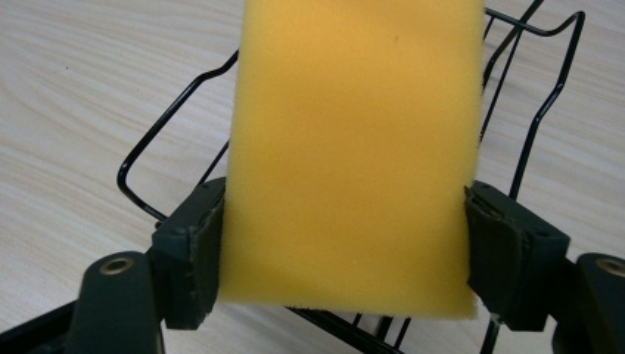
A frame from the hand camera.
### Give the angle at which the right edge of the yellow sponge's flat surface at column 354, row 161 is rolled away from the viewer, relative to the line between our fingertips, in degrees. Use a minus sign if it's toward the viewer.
0

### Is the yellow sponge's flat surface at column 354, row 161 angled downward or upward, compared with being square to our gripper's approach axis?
up

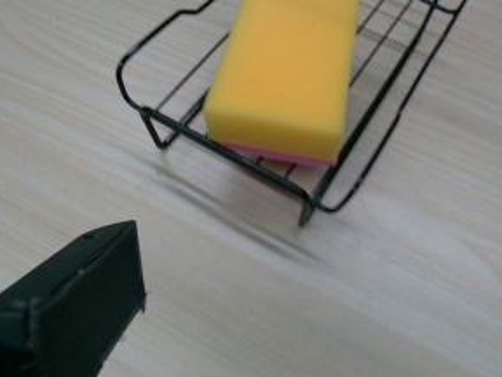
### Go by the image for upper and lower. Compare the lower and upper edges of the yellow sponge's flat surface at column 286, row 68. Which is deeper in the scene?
upper

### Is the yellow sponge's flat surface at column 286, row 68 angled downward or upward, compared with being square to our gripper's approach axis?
up

